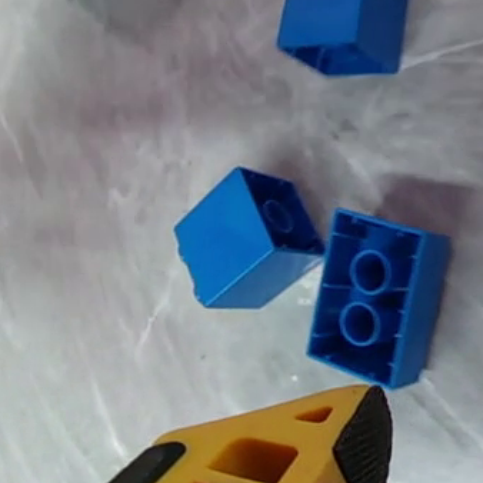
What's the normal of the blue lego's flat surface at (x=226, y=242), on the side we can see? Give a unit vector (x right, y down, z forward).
x=-0.66, y=-0.06, z=-0.75

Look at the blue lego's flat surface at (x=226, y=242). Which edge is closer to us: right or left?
The right edge

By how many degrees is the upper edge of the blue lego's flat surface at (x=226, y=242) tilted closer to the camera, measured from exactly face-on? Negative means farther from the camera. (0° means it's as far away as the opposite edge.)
-4

